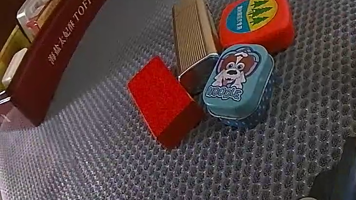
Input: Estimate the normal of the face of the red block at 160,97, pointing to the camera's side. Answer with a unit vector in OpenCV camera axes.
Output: [-0.54, -0.52, -0.66]
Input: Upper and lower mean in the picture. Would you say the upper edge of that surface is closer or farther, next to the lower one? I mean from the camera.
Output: farther
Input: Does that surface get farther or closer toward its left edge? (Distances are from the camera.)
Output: farther
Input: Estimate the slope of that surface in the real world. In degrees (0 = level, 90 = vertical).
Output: 2°
